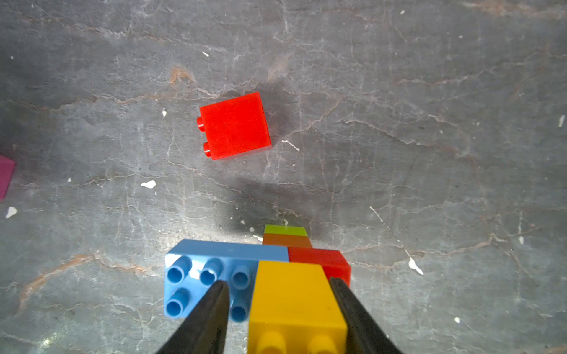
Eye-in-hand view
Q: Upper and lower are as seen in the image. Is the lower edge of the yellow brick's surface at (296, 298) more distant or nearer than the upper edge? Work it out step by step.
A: Normal (right, down, forward): (0.08, -0.99, -0.11)
Result: nearer
